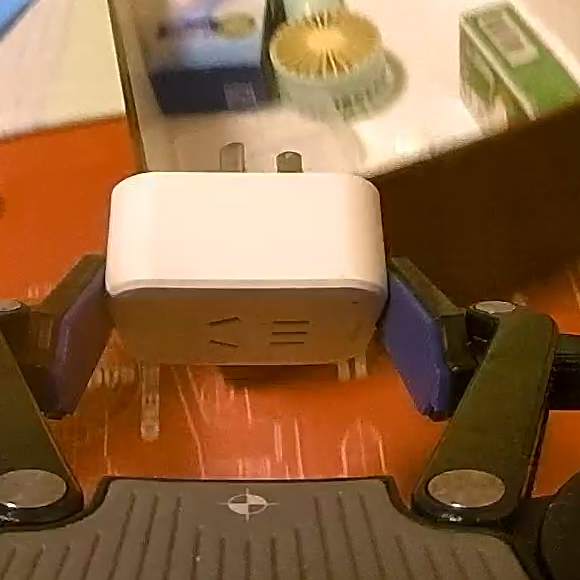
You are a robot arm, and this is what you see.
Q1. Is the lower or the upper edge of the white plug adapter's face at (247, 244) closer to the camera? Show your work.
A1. Normal (right, down, forward): [0.03, -0.37, -0.93]
Result: lower

